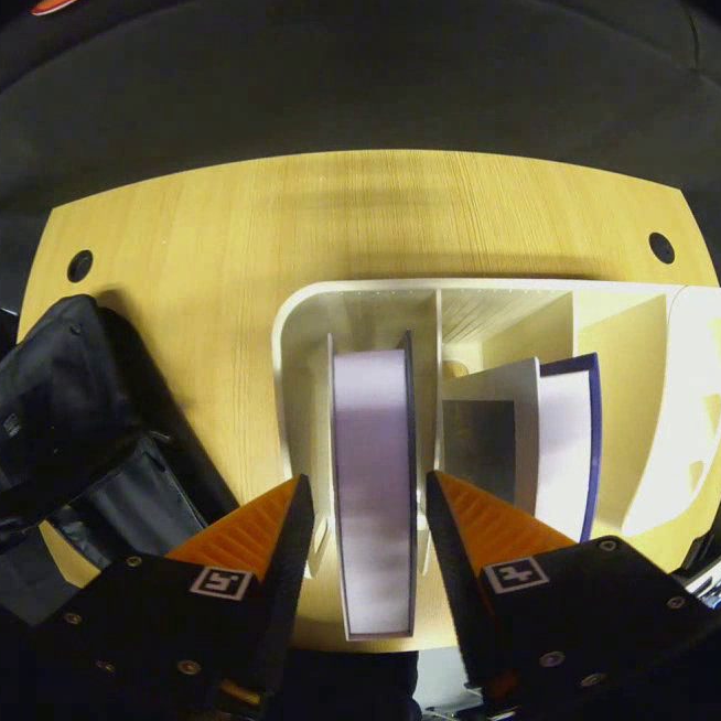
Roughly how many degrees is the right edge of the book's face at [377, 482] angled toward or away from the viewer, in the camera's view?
0 deg.
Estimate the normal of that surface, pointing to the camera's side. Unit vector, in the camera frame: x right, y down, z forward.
x=-0.04, y=-0.08, z=-1.00
